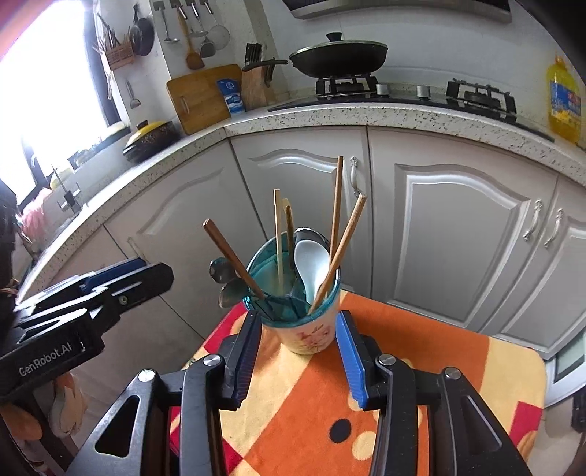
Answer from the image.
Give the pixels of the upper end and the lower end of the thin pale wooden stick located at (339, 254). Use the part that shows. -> (364, 193) and (311, 314)
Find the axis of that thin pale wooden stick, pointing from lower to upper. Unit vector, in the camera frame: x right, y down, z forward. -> [0.16, -0.74, -0.66]
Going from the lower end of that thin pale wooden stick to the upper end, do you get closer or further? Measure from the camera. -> Closer.
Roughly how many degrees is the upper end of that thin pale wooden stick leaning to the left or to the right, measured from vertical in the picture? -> 24 deg to the right.
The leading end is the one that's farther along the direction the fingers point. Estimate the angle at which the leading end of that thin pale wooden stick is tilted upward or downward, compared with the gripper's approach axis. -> 57 deg downward.
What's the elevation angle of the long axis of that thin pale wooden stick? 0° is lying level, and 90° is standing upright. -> 67 deg.
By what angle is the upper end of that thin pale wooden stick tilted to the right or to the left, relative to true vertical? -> 23 deg to the right.
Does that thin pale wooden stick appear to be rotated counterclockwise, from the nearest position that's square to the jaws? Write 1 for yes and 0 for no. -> 0
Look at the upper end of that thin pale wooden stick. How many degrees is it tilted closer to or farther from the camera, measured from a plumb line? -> 4 deg closer to the camera.
